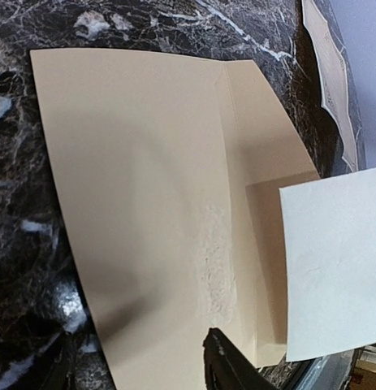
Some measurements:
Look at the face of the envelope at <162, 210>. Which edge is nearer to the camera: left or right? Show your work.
Normal (right, down, forward): [0.70, 0.01, -0.72]
Result: left
